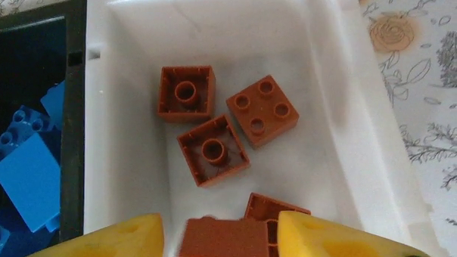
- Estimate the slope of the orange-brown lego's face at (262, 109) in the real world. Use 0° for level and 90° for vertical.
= 1°
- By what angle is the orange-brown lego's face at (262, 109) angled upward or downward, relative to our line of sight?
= 18° up
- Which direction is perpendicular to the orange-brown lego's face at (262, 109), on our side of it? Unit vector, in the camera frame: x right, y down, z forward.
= x=-0.11, y=-0.25, z=-0.96
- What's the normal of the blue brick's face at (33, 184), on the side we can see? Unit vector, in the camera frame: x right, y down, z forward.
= x=-0.11, y=0.06, z=-0.99
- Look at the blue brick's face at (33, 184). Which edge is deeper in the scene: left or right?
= Left
